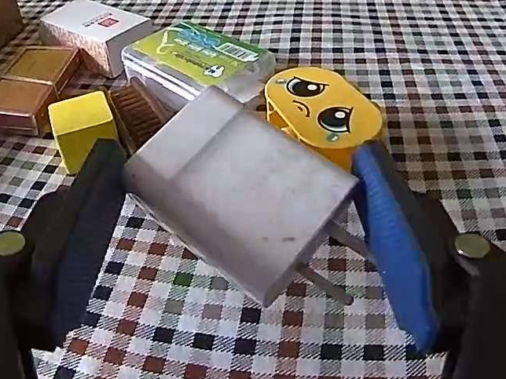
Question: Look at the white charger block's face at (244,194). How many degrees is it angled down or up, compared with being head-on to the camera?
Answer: up by 22°

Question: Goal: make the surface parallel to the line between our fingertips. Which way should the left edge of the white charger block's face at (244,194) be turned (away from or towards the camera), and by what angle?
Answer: turn it towards the camera by 4°

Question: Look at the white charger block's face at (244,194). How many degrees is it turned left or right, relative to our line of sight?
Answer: left by 3°

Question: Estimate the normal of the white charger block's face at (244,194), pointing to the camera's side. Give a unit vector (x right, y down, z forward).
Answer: [-0.04, -0.38, -0.92]

